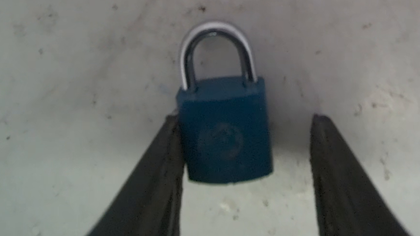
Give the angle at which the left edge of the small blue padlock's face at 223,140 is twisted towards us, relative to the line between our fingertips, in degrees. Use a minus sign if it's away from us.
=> 0
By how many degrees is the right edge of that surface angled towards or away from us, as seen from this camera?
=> 4° towards
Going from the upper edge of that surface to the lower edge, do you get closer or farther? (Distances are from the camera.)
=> Farther
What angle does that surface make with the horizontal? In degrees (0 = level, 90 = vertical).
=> 7°
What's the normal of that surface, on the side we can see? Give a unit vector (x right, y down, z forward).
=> (-0.10, 0.51, -0.86)
